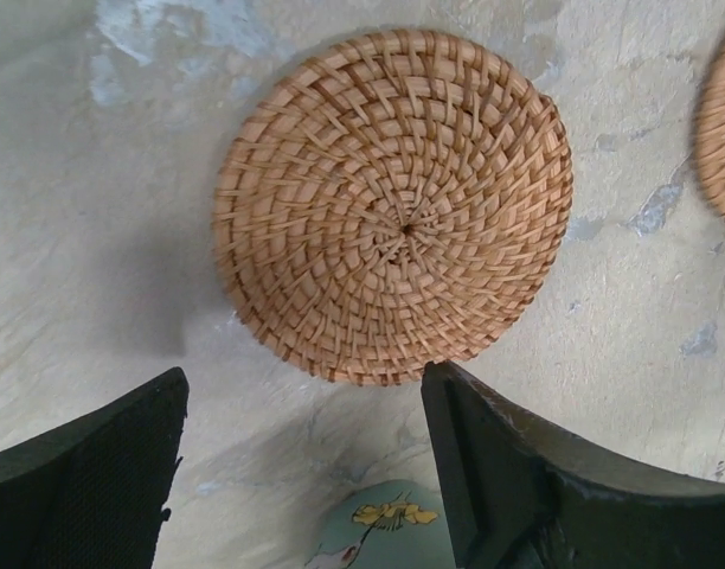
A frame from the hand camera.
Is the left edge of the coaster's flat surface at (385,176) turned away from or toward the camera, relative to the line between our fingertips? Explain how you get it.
Normal (right, down, forward): x=0.23, y=0.43, z=-0.87
Line between the fingertips: x=1.00, y=0.01, z=0.05
Result: Toward.

